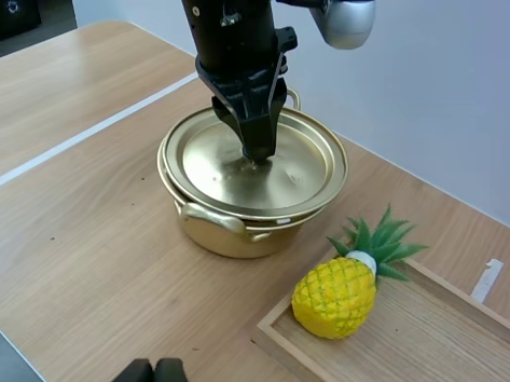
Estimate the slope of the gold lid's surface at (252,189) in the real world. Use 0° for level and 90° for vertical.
1 degree.
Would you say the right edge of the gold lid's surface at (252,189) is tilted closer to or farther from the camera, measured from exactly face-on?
Farther.
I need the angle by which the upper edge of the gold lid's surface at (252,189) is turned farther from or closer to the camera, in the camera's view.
48 degrees farther.
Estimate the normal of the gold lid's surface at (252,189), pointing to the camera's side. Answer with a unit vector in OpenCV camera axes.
x=0.16, y=-0.73, z=-0.67
